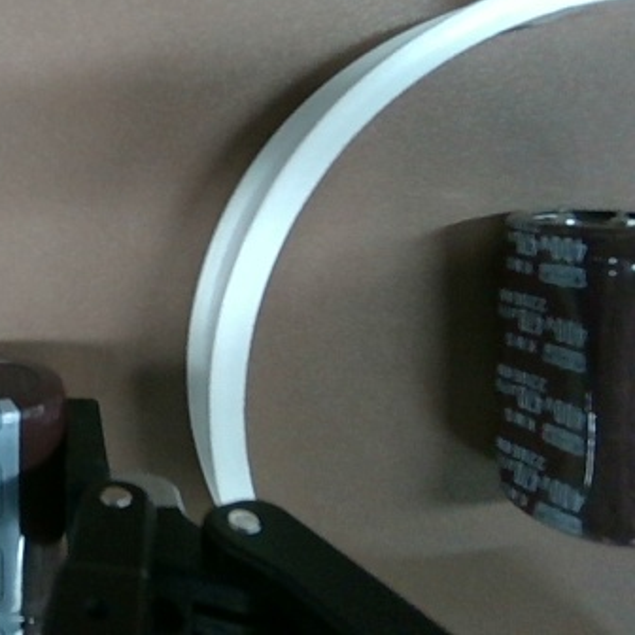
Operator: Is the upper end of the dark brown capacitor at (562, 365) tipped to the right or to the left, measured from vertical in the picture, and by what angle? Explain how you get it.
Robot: Ends: upper (567, 210); lower (558, 530)
Result: 2° right
